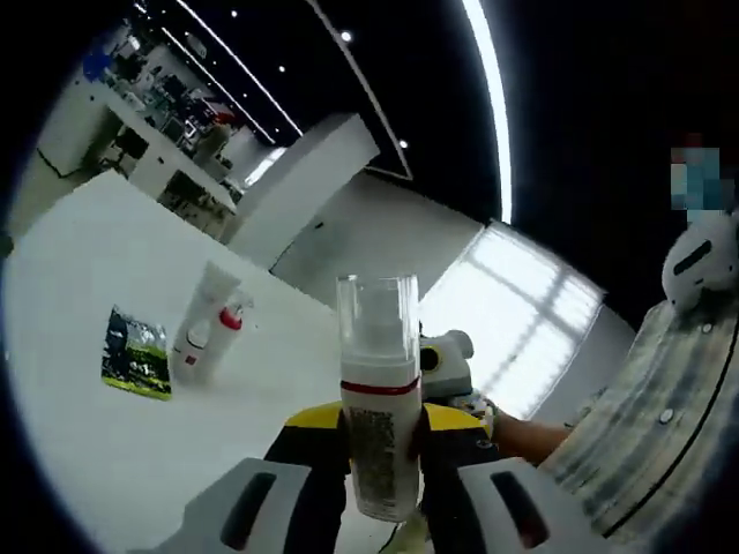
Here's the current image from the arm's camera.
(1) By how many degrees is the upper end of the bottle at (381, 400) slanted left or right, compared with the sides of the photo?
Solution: 2 deg left
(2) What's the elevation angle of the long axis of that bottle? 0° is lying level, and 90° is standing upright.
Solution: 47 deg
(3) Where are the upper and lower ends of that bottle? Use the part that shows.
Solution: (377, 275) and (386, 521)
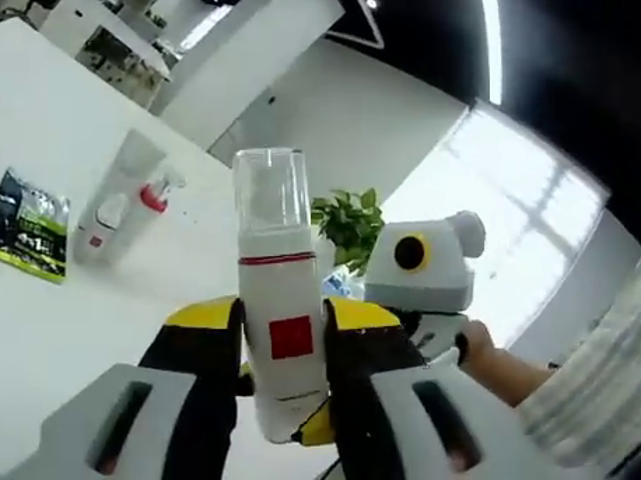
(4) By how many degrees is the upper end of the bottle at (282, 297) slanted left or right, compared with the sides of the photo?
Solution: 4 deg left
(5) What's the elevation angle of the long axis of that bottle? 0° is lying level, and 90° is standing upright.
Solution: 41 deg
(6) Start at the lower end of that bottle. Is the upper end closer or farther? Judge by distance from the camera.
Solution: closer
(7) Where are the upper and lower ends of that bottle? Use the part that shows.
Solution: (273, 148) and (291, 441)
